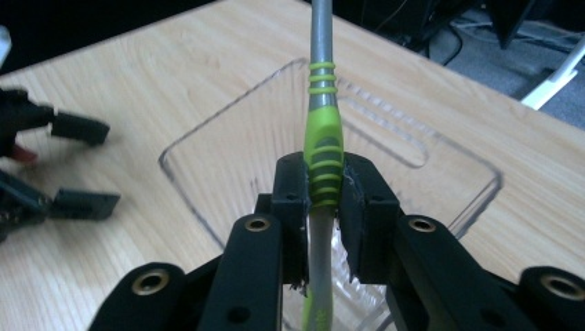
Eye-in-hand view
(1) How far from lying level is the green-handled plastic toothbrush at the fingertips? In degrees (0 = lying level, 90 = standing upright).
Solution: 44°
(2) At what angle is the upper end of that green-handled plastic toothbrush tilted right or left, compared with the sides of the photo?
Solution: 1° right
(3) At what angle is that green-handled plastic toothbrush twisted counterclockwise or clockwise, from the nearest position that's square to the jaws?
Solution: 0°
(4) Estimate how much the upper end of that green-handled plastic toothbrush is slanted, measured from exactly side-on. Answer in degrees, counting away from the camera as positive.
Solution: -6
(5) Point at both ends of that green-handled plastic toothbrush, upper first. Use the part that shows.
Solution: x=324, y=0 and x=320, y=330
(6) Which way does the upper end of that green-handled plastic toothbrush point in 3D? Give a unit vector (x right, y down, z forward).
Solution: x=0.00, y=-1.00, z=-0.08
